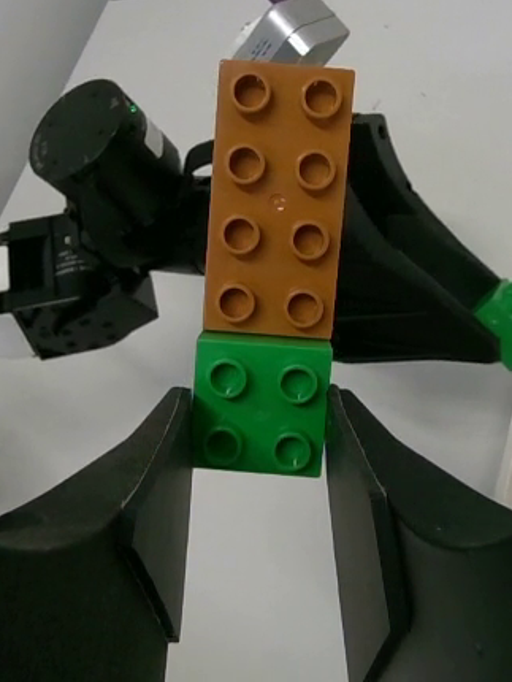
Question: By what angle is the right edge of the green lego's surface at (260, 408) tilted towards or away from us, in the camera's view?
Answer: 0°.

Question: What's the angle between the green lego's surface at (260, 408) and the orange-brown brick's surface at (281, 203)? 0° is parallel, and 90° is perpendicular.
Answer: 3°.

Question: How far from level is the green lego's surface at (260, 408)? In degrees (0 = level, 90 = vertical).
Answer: 43°.

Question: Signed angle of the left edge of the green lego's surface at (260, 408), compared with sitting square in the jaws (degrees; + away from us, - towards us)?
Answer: -1

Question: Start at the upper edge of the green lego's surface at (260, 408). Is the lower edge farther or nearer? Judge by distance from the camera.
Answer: Farther.

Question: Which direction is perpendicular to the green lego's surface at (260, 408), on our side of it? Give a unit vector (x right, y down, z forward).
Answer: x=0.00, y=0.14, z=-0.99

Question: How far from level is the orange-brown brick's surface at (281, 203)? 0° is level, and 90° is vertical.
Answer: 45°.

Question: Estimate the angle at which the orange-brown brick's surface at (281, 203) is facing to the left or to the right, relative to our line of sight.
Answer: Right by 2°.

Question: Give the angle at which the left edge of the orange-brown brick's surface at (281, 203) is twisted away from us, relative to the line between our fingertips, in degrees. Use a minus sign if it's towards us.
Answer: -1

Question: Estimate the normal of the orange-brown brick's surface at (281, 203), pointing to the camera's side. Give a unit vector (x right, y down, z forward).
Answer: x=0.00, y=0.19, z=-0.98

